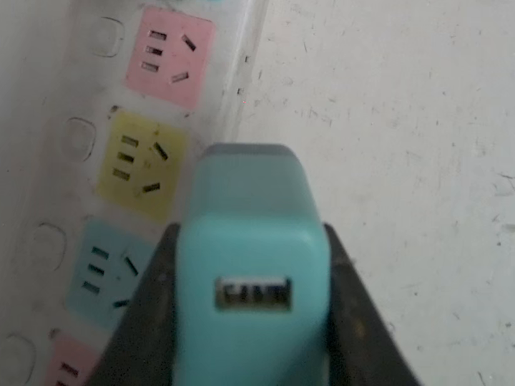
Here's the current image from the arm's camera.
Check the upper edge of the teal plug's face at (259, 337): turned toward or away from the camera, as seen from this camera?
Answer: Toward the camera
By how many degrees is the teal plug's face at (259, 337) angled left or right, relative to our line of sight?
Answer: 0 degrees
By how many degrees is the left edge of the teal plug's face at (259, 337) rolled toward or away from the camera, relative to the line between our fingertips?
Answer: 2 degrees away from the camera
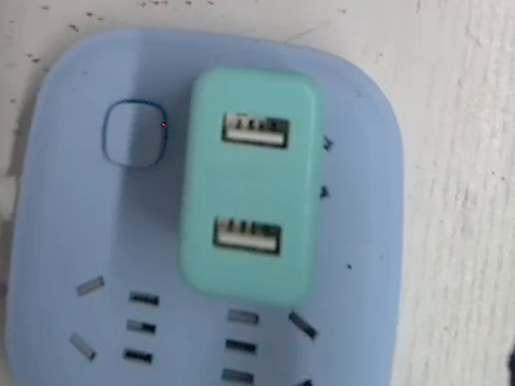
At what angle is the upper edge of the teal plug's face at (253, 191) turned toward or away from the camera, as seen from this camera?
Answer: 8 degrees toward the camera
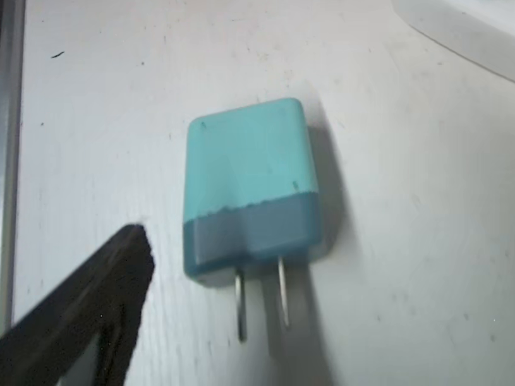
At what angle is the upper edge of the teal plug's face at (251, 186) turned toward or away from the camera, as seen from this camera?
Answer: 18 degrees away from the camera
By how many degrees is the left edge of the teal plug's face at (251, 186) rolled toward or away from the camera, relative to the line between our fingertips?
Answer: 2 degrees away from the camera
